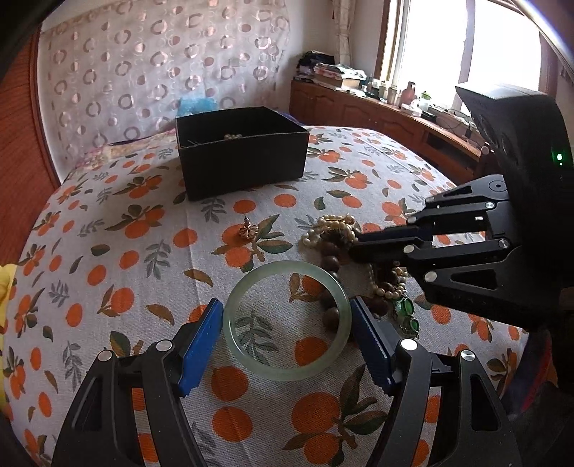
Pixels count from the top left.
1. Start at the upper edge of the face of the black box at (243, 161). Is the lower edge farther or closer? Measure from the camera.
Farther.
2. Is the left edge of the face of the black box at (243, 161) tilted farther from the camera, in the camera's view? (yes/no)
No.
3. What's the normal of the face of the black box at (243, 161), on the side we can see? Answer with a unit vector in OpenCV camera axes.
x=0.45, y=0.66, z=-0.60
